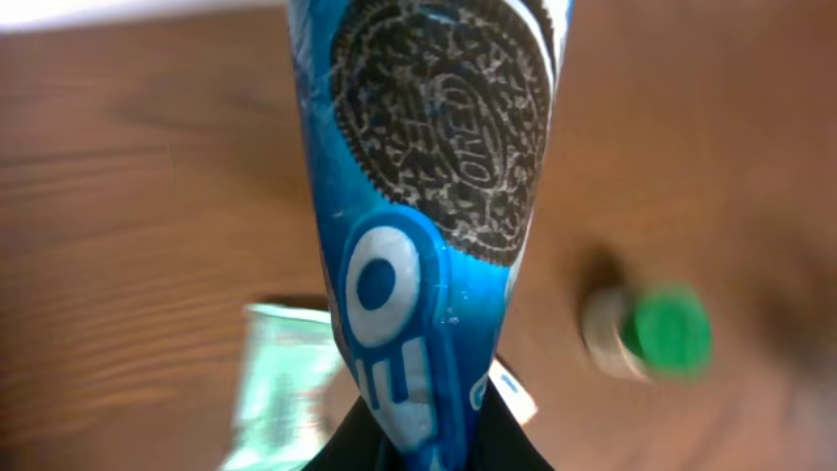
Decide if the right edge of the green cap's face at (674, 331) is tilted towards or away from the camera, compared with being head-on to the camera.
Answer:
Away
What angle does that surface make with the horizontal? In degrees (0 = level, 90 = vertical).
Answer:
3°
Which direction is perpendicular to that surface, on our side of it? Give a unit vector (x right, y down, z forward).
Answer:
[0.13, -0.17, -0.98]
